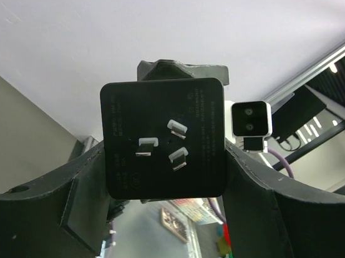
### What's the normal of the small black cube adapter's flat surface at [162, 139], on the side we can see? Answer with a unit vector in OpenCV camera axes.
[0.00, 0.15, -0.99]

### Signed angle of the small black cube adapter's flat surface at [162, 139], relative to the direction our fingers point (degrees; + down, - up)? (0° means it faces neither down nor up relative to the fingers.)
-45

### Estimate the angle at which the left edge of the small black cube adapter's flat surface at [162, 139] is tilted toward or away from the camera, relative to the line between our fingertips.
Away by 1 degree.

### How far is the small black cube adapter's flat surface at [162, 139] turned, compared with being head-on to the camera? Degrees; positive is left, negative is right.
2

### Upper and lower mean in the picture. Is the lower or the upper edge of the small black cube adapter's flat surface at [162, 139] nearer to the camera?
Upper.

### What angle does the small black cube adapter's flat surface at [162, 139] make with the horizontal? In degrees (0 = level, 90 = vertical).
81 degrees.

